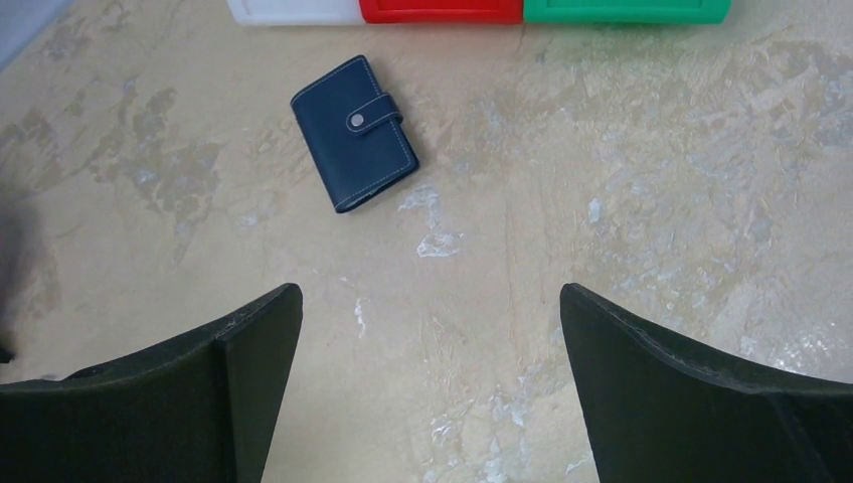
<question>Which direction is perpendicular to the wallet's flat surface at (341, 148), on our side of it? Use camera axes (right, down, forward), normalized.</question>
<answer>x=-0.31, y=-0.09, z=-0.95</answer>
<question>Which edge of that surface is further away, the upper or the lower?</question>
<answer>The upper edge</answer>
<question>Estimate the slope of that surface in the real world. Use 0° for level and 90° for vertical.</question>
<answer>1 degree</answer>
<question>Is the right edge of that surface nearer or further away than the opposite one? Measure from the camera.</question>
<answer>Nearer</answer>
